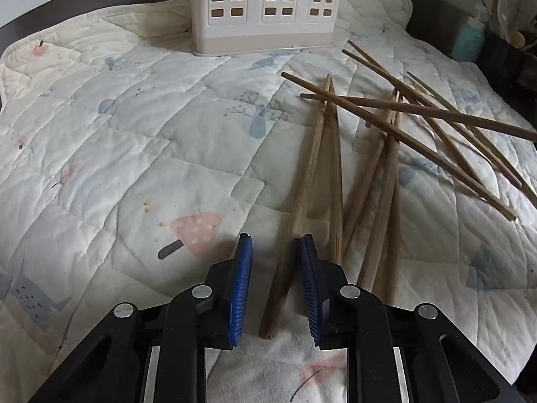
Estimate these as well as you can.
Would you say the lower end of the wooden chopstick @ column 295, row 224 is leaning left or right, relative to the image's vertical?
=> Left.
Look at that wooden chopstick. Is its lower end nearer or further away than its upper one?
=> Nearer.
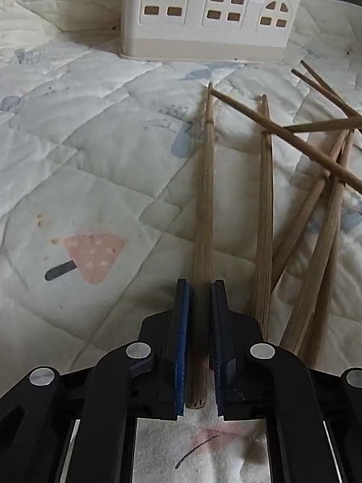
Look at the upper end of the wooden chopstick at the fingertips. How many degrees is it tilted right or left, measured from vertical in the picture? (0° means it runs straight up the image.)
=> Right by 3°.
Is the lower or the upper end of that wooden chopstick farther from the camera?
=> Upper.
